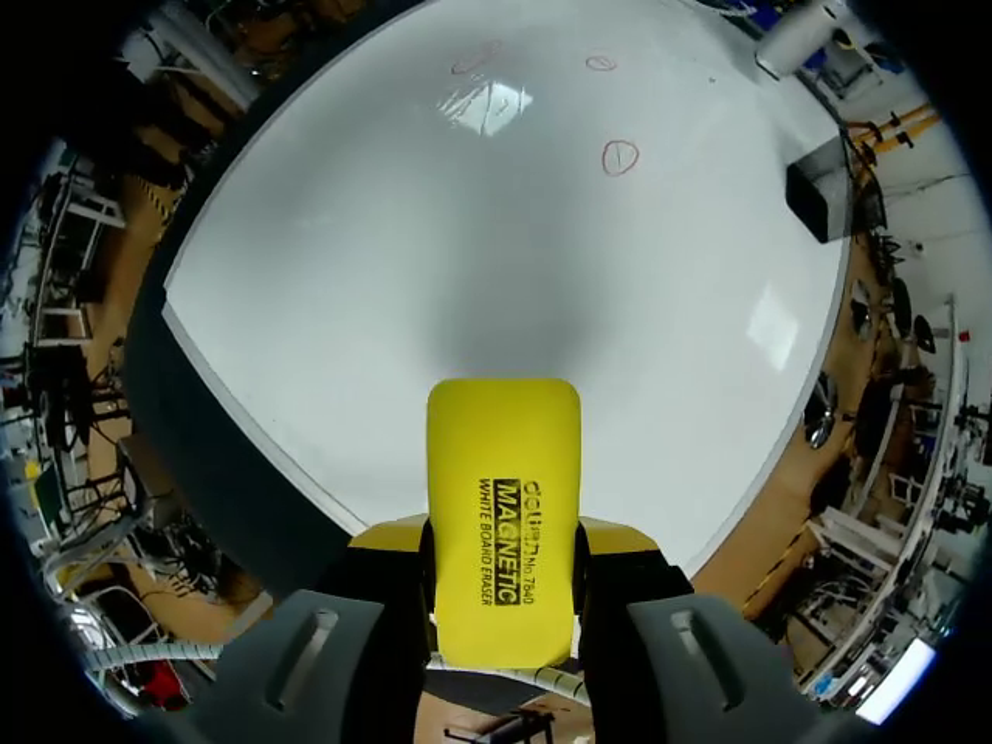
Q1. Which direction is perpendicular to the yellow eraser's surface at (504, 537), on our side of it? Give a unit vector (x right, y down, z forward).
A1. [0.05, -0.21, -0.98]

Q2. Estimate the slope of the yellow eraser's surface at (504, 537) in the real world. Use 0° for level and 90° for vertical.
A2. 15°

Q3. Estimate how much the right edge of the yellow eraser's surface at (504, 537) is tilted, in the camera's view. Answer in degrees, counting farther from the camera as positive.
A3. 4

